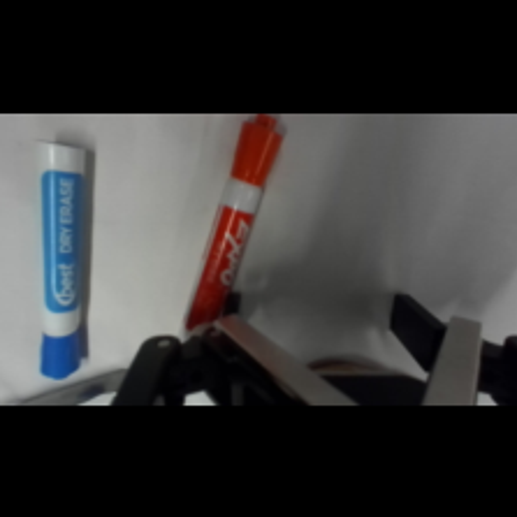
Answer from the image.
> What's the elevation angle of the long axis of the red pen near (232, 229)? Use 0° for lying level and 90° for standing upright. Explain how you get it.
Ends: lower (198, 335); upper (268, 116)
Axis, upper to lower (right, down, forward): (-0.32, 0.93, 0.19)
Up: (0.00, 0.25, -0.97)
Result: 2 deg
